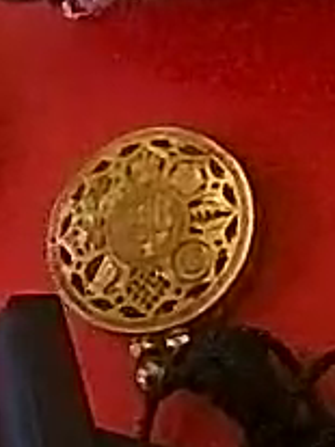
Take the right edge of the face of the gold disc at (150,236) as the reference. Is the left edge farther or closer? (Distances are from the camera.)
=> Farther.
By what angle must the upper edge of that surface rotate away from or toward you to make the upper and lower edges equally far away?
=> Turn it toward me by 22°.
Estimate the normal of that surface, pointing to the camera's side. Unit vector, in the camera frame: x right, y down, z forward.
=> [-0.34, -0.35, -0.87]
